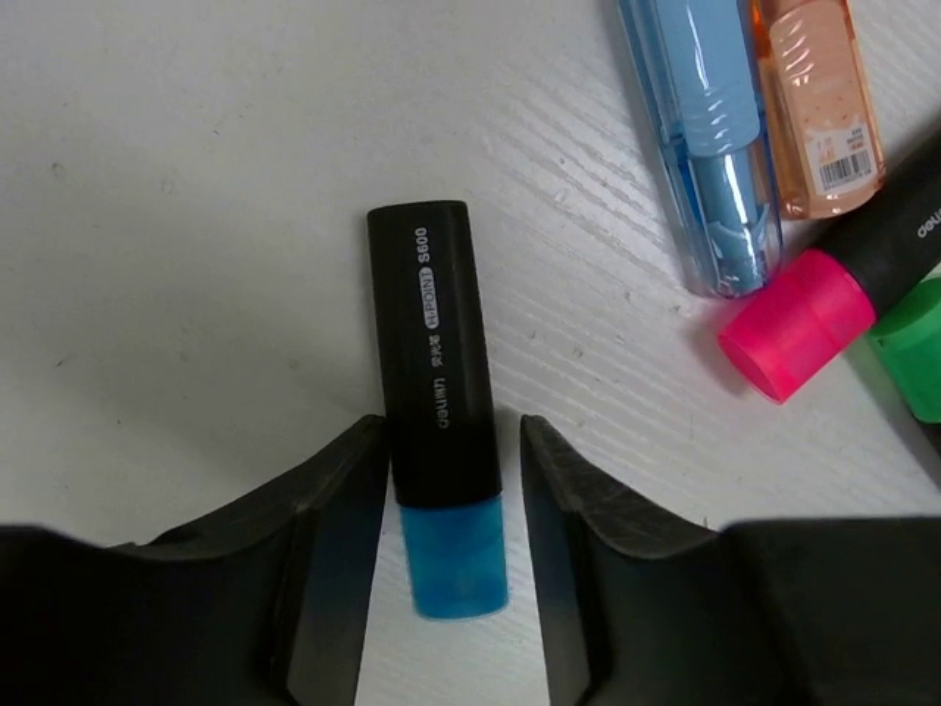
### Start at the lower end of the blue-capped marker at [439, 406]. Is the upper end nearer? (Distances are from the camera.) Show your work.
Ends: upper [418, 203]; lower [460, 619]
Axis, lower to upper (right, down, forward): [-0.09, -0.98, -0.15]
Result: Yes.

